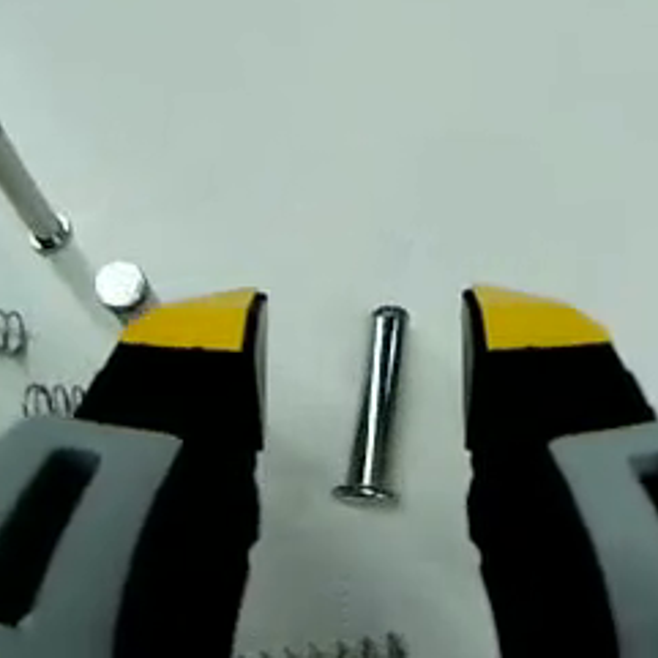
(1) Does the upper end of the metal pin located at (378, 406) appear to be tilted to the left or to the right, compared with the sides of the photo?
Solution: to the right
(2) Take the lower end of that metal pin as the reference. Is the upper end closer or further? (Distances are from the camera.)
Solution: further
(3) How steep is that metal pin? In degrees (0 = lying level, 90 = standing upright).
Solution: 4 degrees
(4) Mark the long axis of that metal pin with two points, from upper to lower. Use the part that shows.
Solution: (392, 306) and (363, 503)
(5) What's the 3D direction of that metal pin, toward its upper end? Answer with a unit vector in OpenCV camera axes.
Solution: (0.18, -0.88, 0.45)
